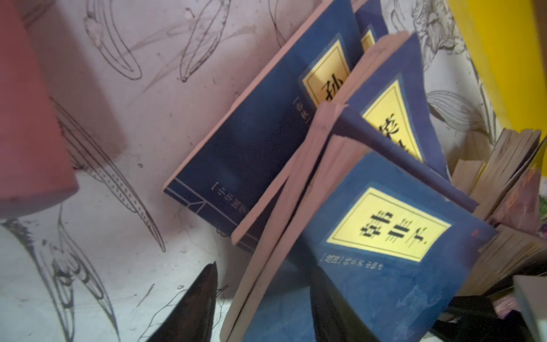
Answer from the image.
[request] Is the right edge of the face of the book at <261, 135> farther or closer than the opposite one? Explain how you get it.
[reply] Normal (right, down, forward): [0.41, 0.26, -0.88]
Result: farther
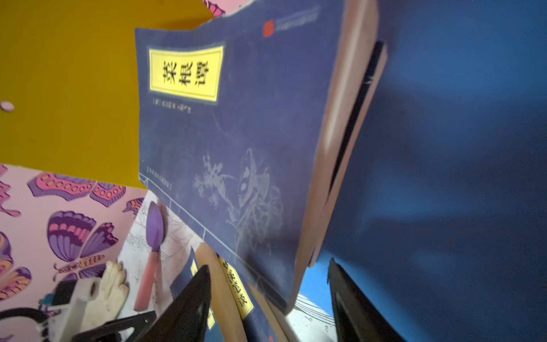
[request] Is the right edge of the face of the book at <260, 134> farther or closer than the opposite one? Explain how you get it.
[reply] Normal (right, down, forward): [-0.63, 0.08, -0.77]
Result: closer
